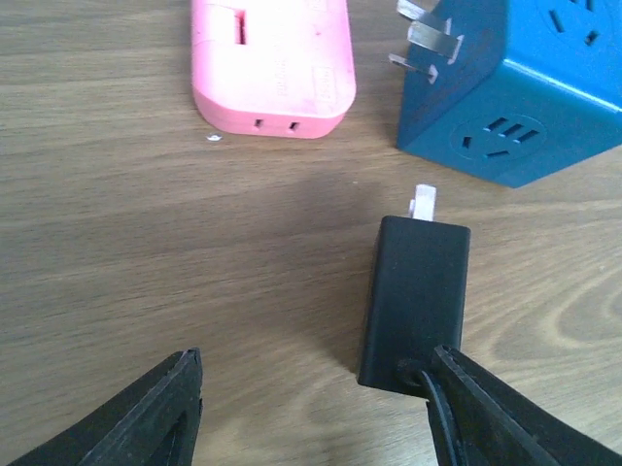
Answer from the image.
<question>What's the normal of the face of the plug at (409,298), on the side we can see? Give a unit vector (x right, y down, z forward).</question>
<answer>[-0.02, -0.30, -0.95]</answer>
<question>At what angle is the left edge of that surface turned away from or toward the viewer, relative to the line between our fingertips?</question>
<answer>away by 1 deg</answer>
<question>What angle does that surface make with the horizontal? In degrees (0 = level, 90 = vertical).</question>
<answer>19 deg</answer>
